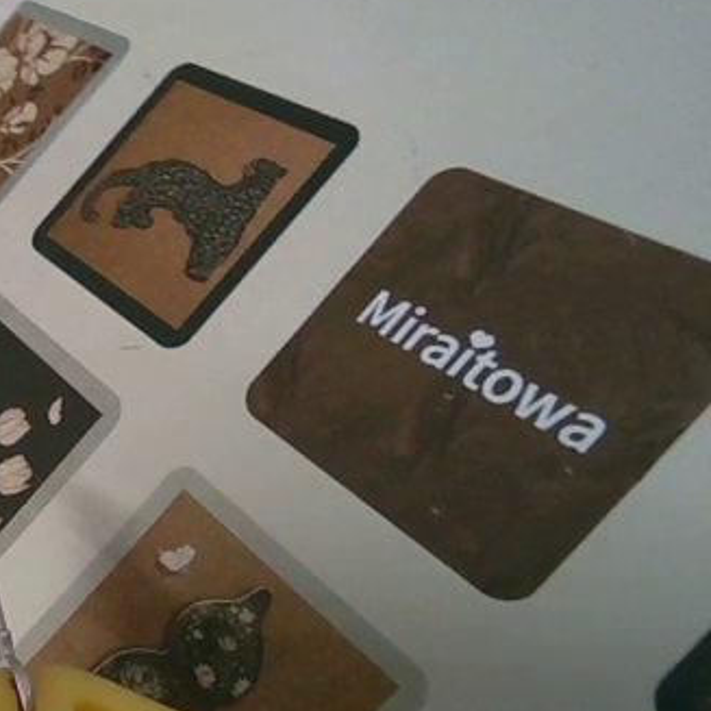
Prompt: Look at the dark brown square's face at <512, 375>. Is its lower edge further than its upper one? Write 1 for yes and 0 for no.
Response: 0

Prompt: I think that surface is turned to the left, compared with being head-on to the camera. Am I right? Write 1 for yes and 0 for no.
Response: 1

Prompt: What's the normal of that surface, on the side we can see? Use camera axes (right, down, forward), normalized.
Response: (-0.27, -0.44, -0.85)

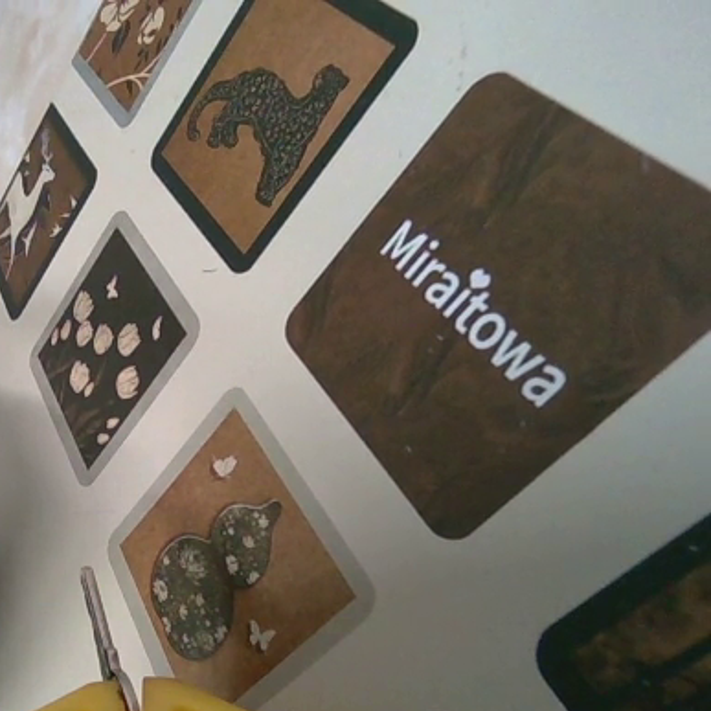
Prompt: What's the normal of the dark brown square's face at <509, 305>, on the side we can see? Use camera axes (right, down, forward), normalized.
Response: (-0.55, -0.25, -0.80)

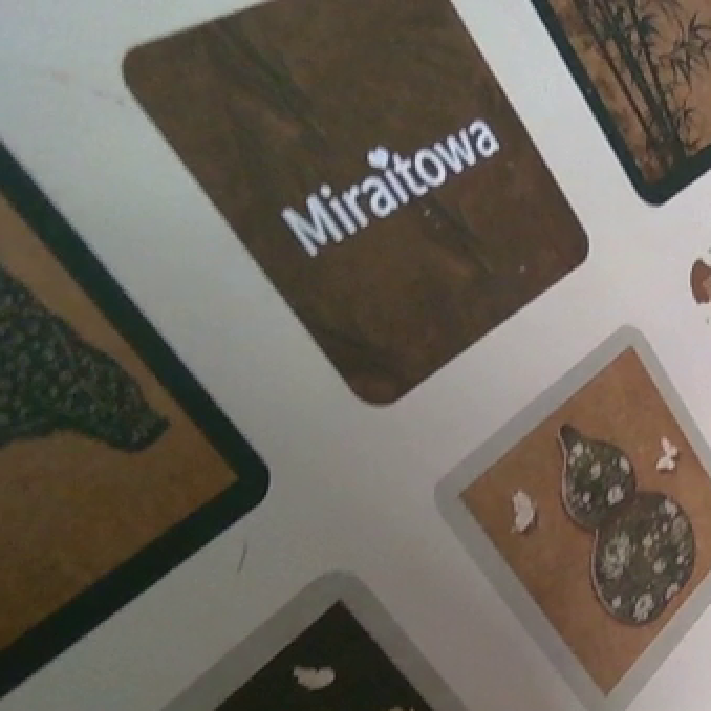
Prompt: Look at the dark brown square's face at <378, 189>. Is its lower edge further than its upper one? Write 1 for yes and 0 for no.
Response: 0

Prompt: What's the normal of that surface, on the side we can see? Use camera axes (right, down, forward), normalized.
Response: (0.37, -0.21, -0.91)

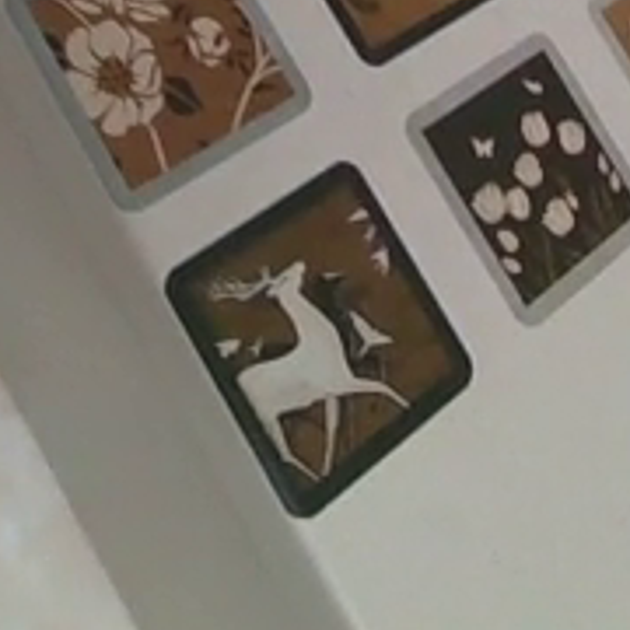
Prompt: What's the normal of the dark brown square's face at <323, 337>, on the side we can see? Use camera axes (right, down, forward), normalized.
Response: (0.48, -0.17, -0.86)

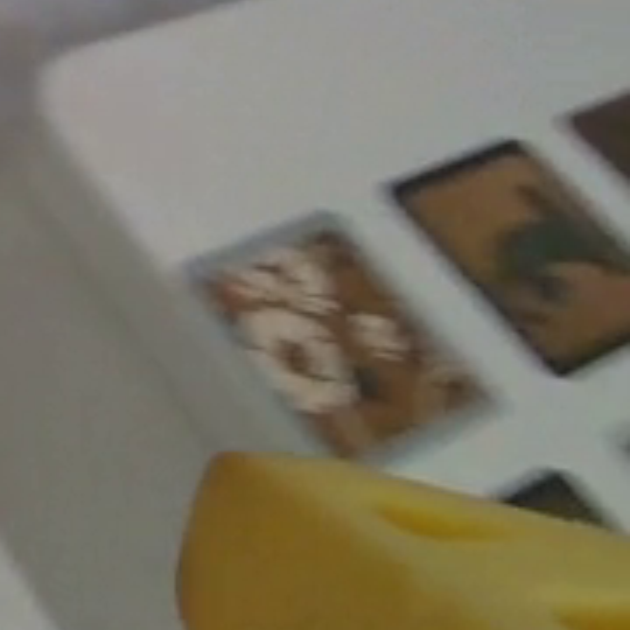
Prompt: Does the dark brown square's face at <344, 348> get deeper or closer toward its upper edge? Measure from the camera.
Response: Deeper.

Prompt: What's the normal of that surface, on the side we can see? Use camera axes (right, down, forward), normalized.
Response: (0.55, -0.50, -0.67)

